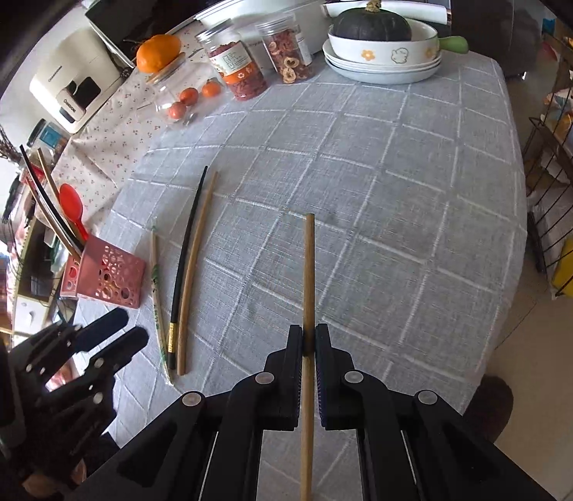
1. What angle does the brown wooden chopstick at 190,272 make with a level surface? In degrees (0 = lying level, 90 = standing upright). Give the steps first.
Ends: upper 216,171; lower 179,375
Axis, lower to upper (right, down, forward): x=0.10, y=-0.94, z=0.32
Up: x=-0.36, y=-0.33, z=-0.88
Result: 1 degree
